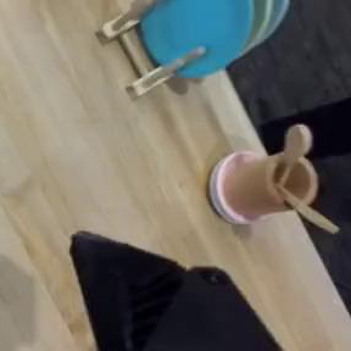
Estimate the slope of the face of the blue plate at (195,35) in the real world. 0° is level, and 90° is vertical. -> 80°
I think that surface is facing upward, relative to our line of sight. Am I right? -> no
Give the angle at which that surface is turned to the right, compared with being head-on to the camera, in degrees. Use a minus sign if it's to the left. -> -31
